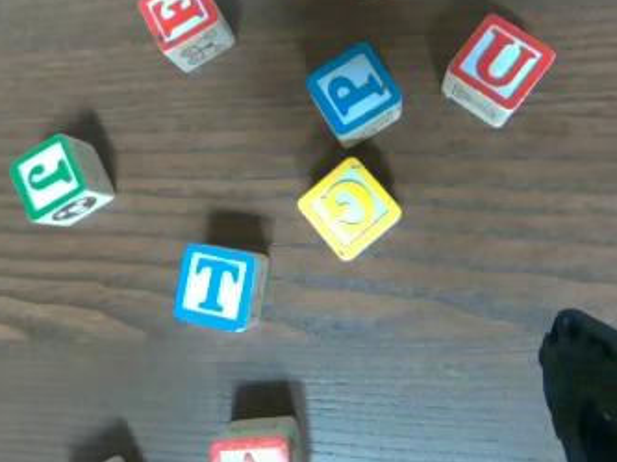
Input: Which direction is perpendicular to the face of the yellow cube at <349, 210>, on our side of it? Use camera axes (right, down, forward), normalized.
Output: (-0.10, -0.02, -0.99)
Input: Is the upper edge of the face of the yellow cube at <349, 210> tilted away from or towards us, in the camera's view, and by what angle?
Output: 3° away from us
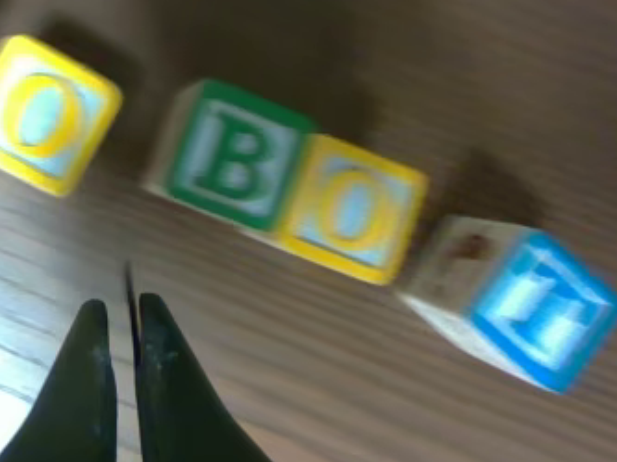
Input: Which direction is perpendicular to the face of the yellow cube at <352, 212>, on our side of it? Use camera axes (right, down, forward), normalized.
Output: (0.39, 0.07, -0.92)
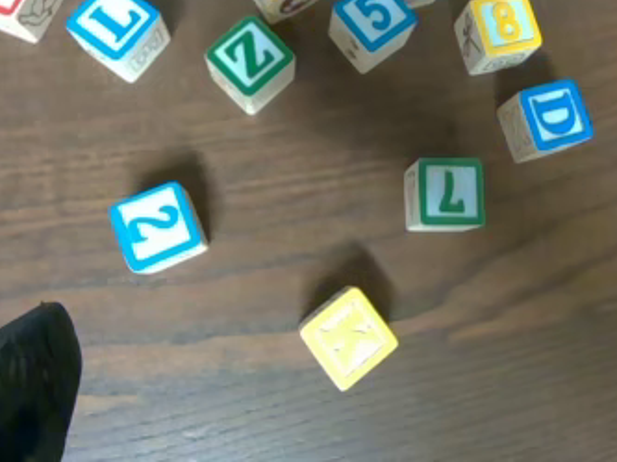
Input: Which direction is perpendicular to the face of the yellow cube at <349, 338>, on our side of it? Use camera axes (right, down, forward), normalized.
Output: (0.00, -0.07, -1.00)
